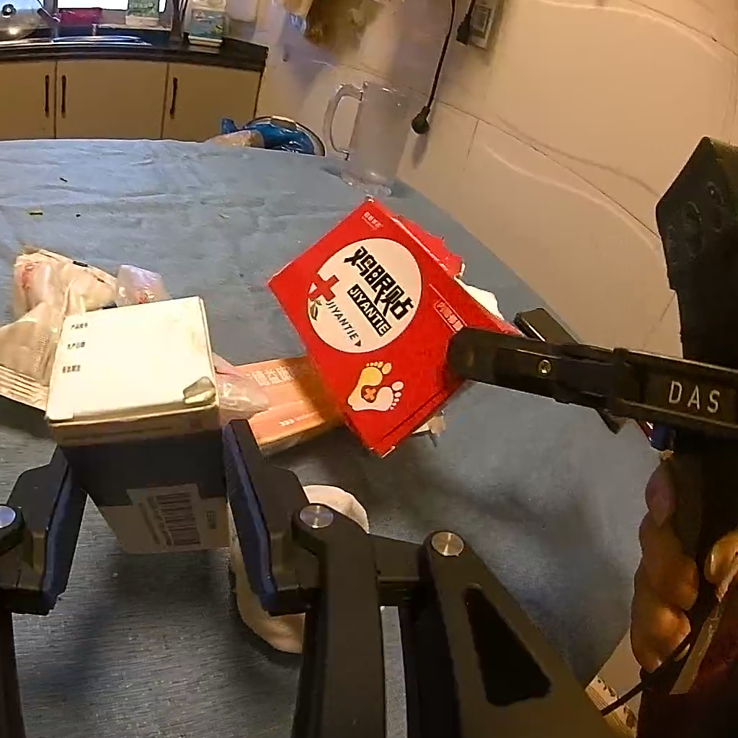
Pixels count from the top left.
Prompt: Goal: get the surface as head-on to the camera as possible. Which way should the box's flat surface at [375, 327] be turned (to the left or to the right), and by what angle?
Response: Turn it to the right by 20 degrees.

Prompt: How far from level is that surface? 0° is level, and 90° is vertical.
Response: 54 degrees.

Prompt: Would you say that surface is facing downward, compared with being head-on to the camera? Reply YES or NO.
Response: NO

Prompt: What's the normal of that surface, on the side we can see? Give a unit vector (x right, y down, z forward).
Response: (-0.33, -0.27, -0.90)

